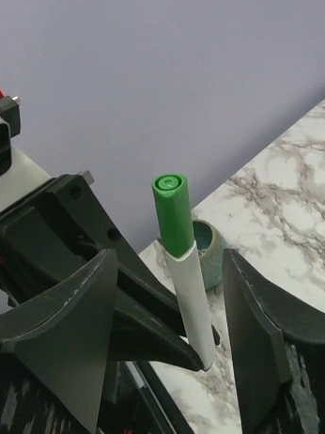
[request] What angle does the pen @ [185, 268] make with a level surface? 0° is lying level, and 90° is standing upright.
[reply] 74°
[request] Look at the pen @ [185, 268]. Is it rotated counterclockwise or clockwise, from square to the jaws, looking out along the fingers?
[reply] counterclockwise
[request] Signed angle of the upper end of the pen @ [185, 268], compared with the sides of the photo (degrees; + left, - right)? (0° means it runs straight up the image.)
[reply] 12
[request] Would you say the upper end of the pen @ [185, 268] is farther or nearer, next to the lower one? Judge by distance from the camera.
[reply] nearer
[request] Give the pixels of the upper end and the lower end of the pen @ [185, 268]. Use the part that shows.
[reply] [164, 174] and [207, 369]
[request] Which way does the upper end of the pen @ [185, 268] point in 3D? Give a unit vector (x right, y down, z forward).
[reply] x=-0.19, y=-0.76, z=-0.62
